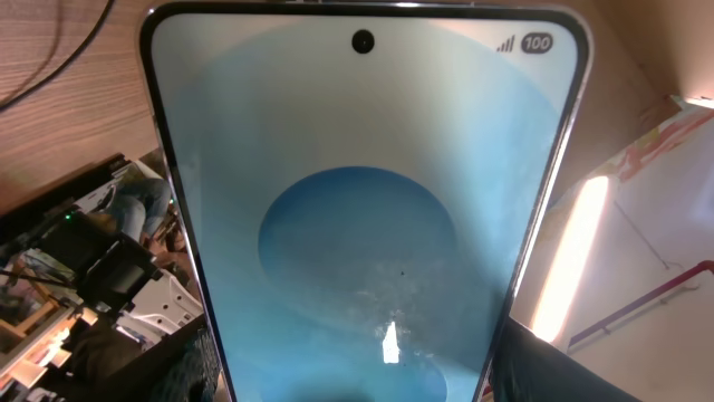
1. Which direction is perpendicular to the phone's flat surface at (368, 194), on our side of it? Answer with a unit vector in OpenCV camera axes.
(-0.03, 0.43, -0.90)
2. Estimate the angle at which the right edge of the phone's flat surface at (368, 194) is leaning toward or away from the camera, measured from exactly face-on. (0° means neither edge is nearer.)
0°
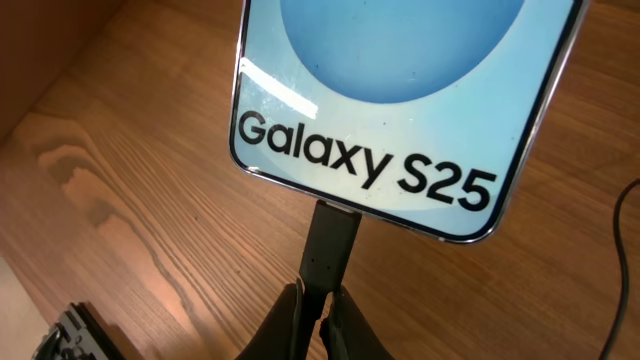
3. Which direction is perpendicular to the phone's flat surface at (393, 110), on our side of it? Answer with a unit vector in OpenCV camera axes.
(-0.33, 0.21, -0.92)
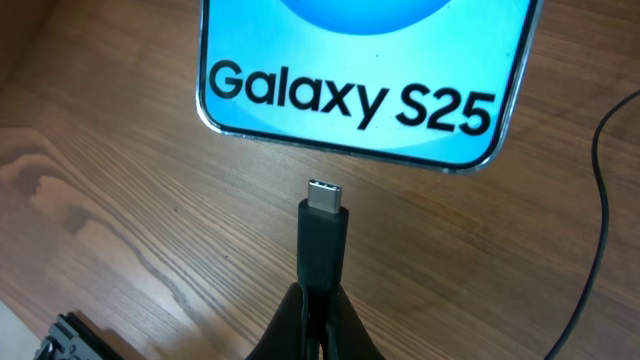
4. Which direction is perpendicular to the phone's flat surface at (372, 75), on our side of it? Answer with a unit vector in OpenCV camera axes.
(-0.21, 0.22, -0.95)
